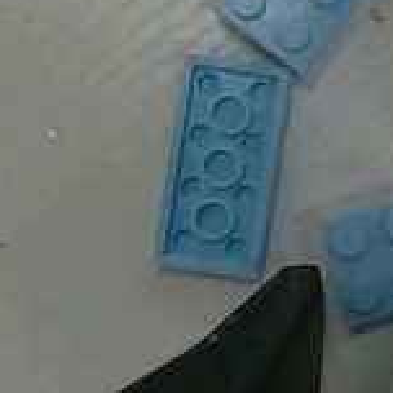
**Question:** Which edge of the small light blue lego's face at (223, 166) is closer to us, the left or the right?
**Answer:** Right.

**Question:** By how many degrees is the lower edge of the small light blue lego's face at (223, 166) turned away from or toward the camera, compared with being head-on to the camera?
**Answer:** Toward by 3°.

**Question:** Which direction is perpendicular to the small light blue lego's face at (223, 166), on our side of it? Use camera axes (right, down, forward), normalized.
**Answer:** x=-0.20, y=-0.03, z=-0.98

